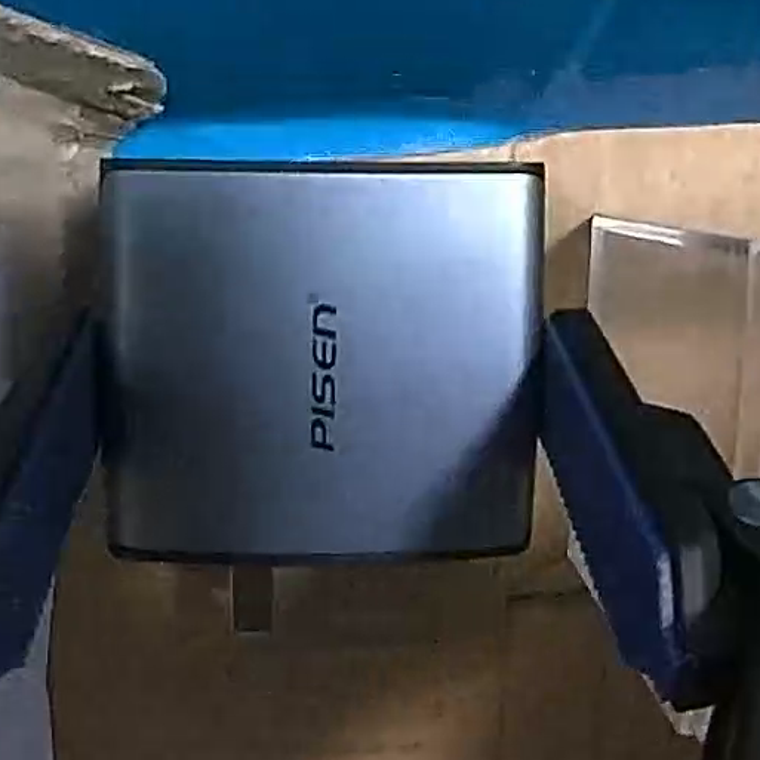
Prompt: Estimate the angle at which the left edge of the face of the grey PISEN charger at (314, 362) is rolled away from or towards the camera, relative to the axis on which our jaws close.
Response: towards by 1°

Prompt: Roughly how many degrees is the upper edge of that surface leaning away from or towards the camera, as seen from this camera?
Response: towards by 10°

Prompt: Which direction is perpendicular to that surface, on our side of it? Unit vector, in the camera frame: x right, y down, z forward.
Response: x=0.11, y=0.19, z=-0.97

